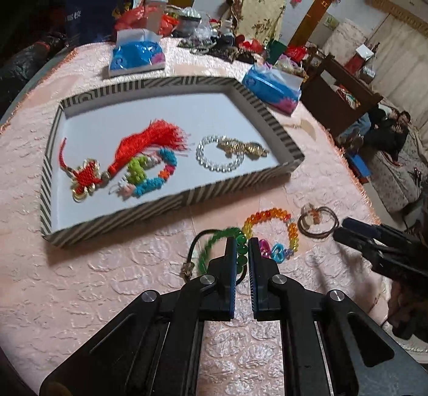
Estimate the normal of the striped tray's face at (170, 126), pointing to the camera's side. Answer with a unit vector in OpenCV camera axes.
x=0.23, y=-0.48, z=-0.84
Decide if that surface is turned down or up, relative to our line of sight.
Up.
